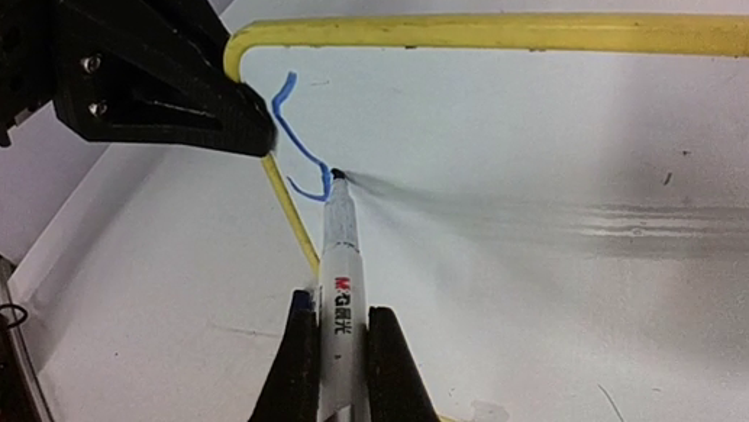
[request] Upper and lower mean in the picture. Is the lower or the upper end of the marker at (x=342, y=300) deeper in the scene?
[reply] Upper.
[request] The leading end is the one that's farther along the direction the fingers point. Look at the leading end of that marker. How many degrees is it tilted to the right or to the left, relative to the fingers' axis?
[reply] Left by 1°.
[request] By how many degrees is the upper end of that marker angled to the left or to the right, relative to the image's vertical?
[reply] Left by 1°.
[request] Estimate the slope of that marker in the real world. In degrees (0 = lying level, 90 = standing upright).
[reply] 21°.
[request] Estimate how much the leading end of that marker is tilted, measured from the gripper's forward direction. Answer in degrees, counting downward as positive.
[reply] 5
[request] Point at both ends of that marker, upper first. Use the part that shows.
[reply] (x=340, y=179) and (x=344, y=421)
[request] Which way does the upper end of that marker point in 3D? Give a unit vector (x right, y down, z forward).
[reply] x=-0.07, y=-0.60, z=0.80
